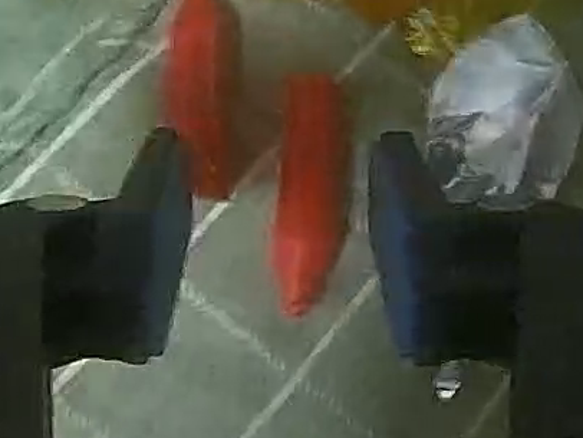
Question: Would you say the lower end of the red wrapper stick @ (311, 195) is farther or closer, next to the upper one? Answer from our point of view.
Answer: closer

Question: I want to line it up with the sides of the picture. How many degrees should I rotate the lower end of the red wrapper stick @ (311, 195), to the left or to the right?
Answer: turn it 7 deg right

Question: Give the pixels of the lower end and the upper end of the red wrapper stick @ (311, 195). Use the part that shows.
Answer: (296, 316) and (325, 73)

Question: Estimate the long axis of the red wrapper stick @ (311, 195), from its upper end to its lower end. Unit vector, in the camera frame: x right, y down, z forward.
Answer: [-0.11, 0.93, -0.35]

